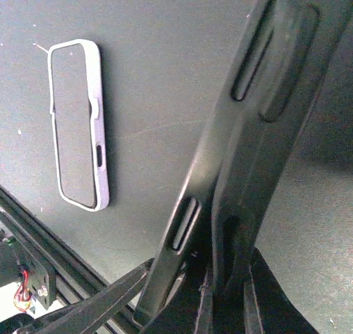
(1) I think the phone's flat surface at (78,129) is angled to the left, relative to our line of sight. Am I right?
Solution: Yes
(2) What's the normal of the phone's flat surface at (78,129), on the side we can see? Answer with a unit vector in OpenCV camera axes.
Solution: (-0.70, 0.15, -0.70)
